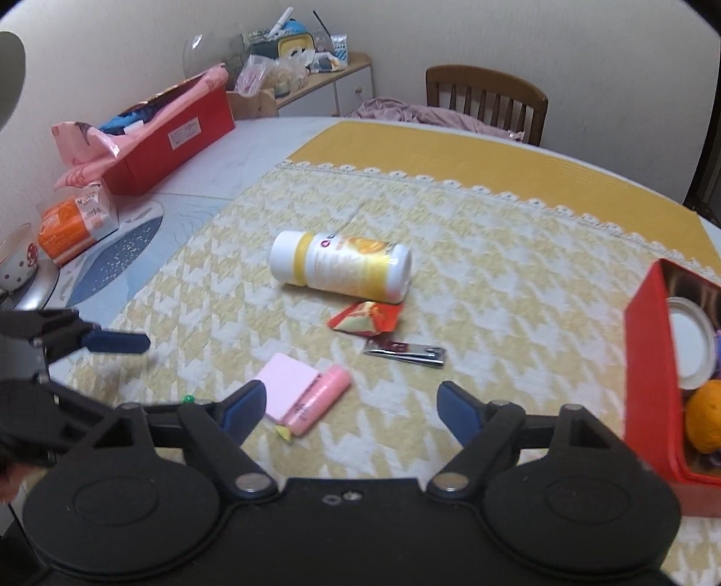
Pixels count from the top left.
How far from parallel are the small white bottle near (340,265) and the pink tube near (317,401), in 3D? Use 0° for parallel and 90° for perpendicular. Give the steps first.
Ends: left (270,253); right (410,278)
Axis, right to left (right, down, forward): x=-0.94, y=-0.20, z=0.28
Other ends: upper (345,370); lower (289,431)
Other axis, lower to upper: x=0.61, y=-0.61, z=0.50
Result: 72 deg
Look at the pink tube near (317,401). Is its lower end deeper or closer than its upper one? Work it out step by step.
Ends: lower (289,431); upper (345,370)
Axis, upper to lower (right, down, forward): x=-0.61, y=0.61, z=-0.50
Result: closer
